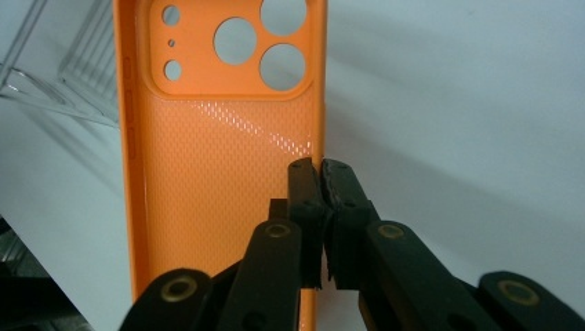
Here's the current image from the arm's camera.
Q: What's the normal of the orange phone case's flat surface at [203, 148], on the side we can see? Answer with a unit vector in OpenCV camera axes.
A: x=-0.17, y=0.15, z=-0.97
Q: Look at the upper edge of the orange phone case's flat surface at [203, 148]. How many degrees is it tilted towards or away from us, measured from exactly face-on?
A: towards us by 7 deg
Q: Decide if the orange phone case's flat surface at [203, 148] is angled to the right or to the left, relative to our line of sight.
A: to the left
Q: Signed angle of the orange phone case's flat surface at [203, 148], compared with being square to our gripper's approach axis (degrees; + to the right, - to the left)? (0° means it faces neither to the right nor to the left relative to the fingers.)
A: -11
